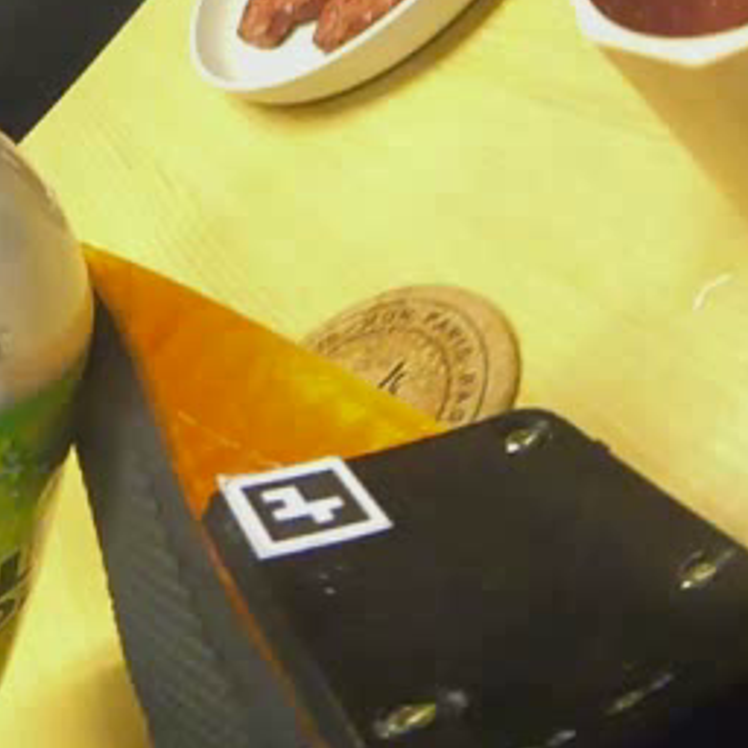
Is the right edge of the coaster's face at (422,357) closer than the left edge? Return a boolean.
true

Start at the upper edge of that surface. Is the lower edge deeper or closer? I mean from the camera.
closer

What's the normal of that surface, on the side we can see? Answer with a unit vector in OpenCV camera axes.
x=-0.47, y=-0.45, z=-0.76

